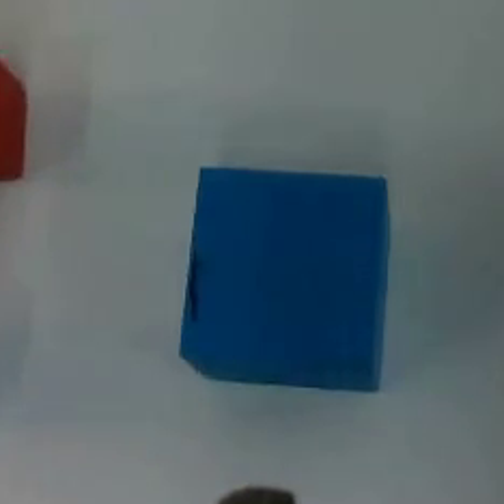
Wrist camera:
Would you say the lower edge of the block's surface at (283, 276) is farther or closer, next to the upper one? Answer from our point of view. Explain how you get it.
Normal (right, down, forward): (-0.12, -0.34, -0.93)
Result: Closer
